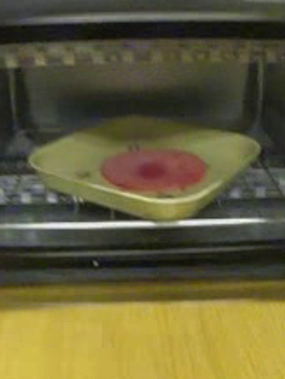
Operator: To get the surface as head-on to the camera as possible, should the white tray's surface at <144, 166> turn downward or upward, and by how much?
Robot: turn it down by 61 degrees
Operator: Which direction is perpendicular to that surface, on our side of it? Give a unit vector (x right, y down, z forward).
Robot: x=0.00, y=-0.85, z=-0.53
